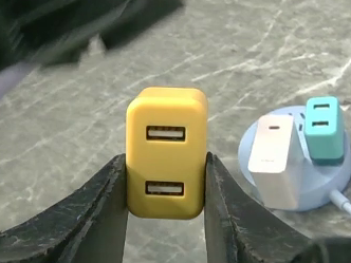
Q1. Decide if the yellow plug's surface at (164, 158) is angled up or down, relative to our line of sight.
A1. Down.

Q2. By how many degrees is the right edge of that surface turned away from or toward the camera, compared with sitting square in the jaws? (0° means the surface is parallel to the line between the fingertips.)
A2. 0 deg.

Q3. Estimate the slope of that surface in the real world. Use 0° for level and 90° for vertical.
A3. 56 deg.

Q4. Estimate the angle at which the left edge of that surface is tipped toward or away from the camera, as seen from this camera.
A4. Away by 3 deg.

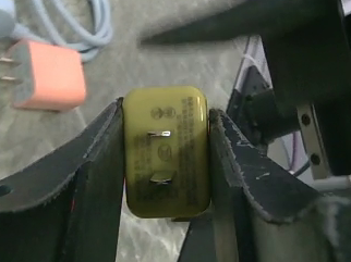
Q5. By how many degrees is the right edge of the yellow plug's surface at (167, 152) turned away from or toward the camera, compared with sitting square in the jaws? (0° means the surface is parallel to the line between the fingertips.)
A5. Away by 1 deg.

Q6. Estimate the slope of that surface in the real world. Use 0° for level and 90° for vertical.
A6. 57 deg.

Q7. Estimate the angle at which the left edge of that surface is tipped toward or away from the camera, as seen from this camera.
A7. Away by 2 deg.

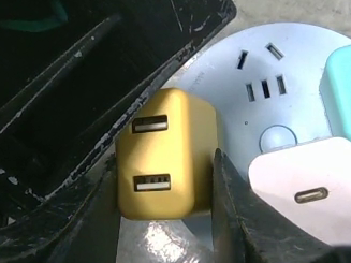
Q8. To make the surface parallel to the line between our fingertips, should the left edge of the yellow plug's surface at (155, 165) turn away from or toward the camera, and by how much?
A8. Turn it toward the camera by 12 deg.

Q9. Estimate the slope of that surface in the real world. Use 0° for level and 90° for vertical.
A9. 3 deg.

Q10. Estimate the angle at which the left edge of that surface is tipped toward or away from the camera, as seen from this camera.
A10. Away by 16 deg.

